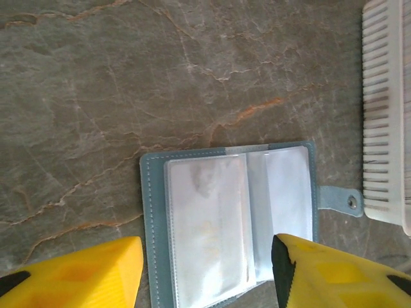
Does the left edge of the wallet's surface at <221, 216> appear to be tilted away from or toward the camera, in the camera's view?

toward

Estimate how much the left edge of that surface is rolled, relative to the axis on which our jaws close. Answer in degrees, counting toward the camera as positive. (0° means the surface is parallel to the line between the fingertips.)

33

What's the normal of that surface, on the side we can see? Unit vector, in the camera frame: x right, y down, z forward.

(0.53, -0.02, -0.85)

